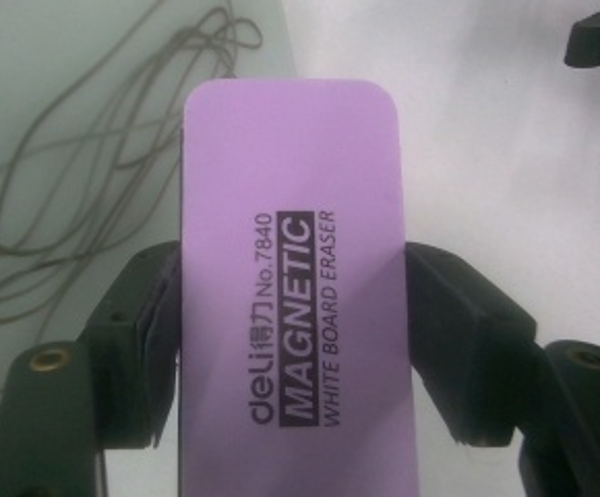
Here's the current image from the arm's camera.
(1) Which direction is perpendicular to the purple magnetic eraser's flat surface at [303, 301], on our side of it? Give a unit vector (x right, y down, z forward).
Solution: (0.15, -0.15, -0.98)
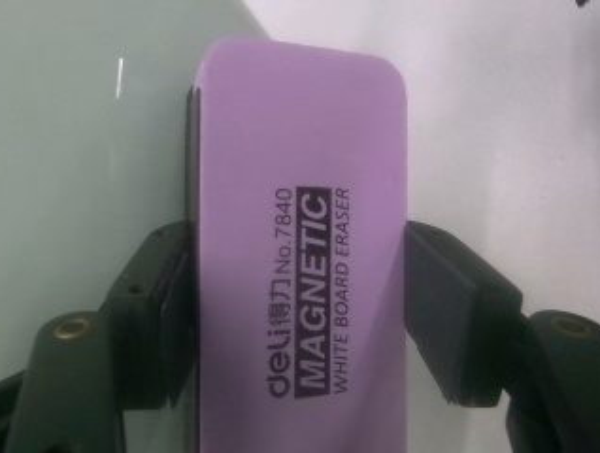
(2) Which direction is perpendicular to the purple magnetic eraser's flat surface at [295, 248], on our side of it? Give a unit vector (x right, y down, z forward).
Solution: (0.30, -0.09, -0.95)
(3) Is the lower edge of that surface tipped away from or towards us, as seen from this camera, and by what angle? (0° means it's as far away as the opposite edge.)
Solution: 2 deg towards us
